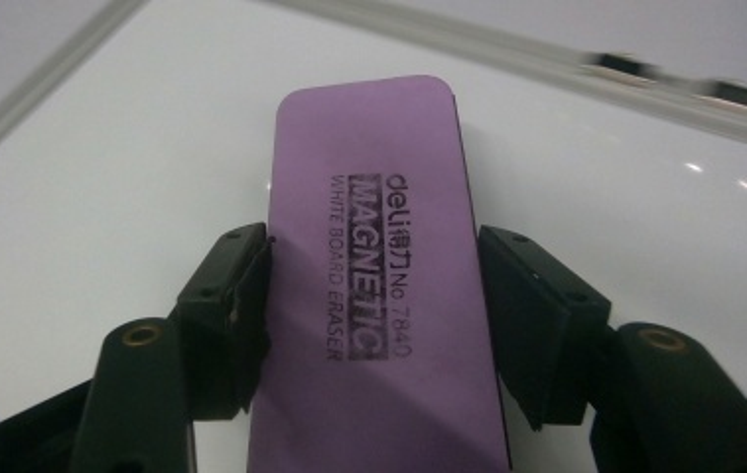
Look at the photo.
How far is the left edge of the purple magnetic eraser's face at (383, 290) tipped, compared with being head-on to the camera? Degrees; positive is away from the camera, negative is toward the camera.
3
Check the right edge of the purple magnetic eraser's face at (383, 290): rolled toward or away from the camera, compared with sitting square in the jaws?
Toward the camera
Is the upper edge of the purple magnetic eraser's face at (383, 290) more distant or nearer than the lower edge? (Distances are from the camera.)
More distant
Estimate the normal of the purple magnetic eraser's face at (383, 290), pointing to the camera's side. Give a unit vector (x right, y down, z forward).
(-0.07, -0.39, -0.92)
